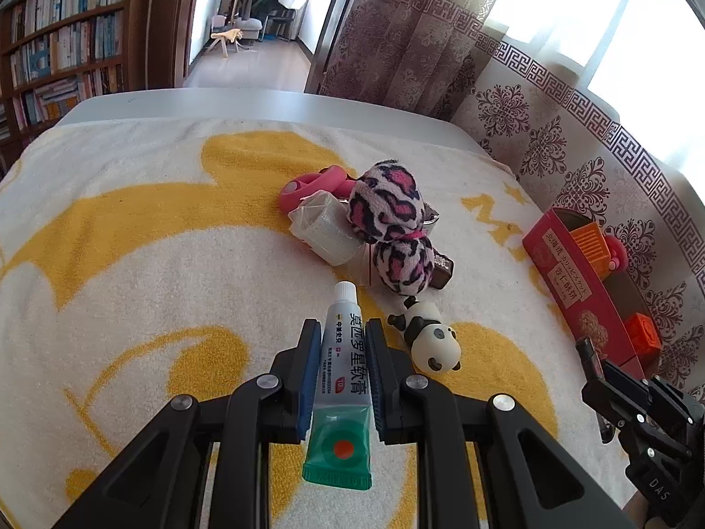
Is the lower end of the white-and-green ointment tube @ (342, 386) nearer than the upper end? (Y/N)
Y
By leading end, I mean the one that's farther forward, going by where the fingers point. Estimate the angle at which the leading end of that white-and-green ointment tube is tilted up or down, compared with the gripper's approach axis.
Up by 22 deg
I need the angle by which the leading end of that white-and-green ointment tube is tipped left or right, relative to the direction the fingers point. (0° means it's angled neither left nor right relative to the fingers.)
Right by 2 deg
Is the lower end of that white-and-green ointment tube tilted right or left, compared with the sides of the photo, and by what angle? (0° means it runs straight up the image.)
Left by 2 deg
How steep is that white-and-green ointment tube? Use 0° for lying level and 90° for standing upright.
11 deg
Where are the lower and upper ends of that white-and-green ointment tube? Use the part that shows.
(337, 489) and (346, 281)
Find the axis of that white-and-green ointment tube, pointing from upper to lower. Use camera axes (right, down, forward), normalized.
(-0.01, 0.63, -0.77)
